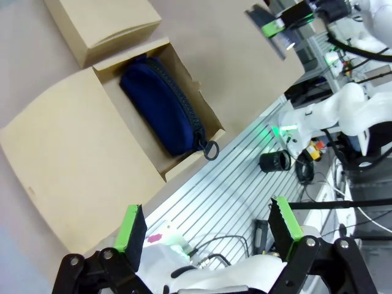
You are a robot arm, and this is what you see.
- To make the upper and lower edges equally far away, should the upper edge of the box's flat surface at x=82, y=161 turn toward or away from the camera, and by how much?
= Turn it toward the camera by 5°
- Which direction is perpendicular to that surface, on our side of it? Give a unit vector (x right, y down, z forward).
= x=0.52, y=-0.15, z=-0.84
